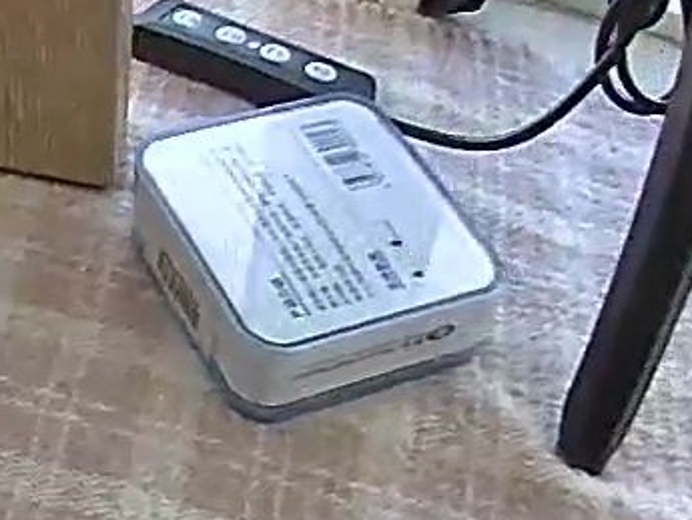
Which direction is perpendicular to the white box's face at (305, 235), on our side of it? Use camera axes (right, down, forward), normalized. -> [0.19, -0.68, -0.71]
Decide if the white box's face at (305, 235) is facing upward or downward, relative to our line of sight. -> up
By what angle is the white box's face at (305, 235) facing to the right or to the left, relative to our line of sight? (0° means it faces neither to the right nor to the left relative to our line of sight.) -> 13 deg right
